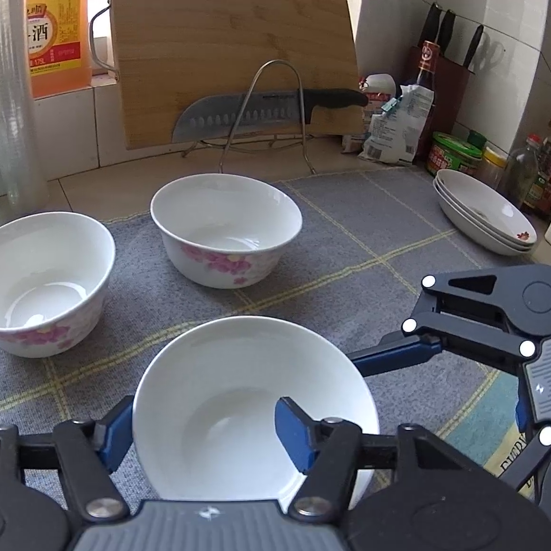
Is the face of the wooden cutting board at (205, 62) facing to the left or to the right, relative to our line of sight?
right
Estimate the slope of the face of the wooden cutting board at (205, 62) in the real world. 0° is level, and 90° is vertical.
67 degrees
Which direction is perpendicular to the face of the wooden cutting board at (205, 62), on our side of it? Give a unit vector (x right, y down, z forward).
(0.62, 0.27, -0.74)
